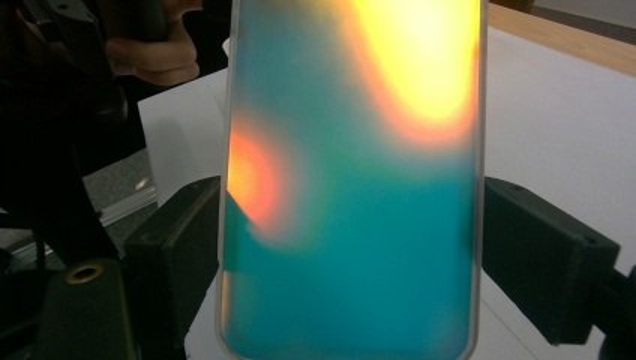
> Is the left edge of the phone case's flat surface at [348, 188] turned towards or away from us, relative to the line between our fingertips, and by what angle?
Away by 2°.
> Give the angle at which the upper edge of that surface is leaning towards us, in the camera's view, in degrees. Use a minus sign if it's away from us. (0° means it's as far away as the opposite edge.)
0
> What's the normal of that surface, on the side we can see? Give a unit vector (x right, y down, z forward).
[-0.03, -0.03, -1.00]
